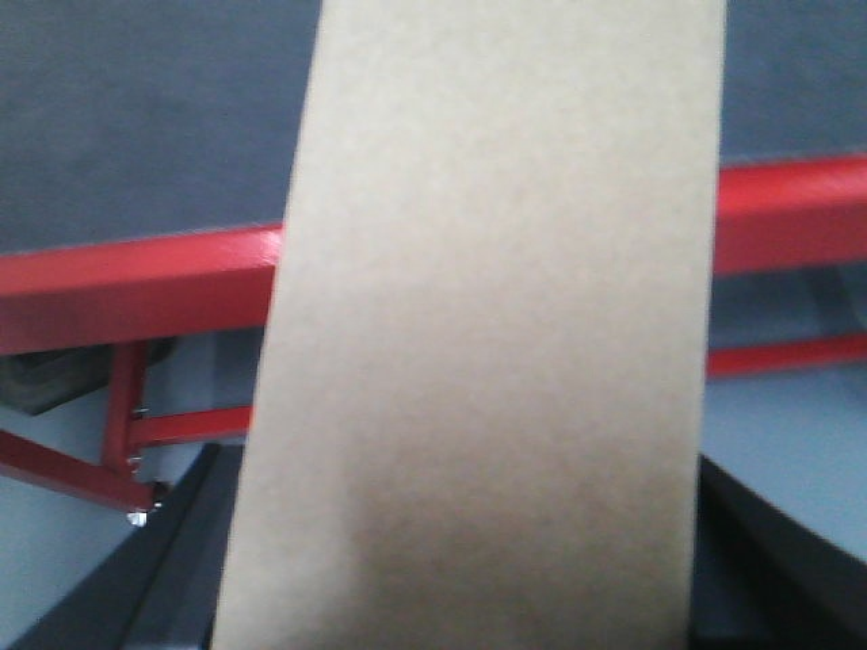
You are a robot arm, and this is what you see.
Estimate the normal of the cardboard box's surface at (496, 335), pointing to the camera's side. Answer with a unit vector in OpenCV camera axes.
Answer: [-0.10, -0.16, -0.98]
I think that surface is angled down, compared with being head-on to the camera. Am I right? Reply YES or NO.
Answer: NO
